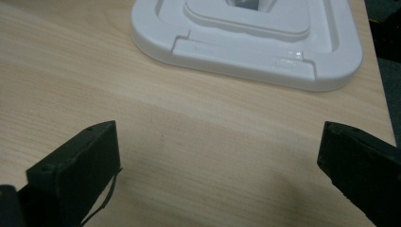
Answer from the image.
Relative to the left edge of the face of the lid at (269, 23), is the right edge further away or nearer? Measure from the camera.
further away
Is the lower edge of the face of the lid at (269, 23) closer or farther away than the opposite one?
closer
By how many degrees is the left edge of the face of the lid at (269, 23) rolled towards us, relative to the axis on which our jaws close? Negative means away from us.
4
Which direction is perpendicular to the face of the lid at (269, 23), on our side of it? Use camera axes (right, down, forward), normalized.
(0.08, -0.45, -0.89)
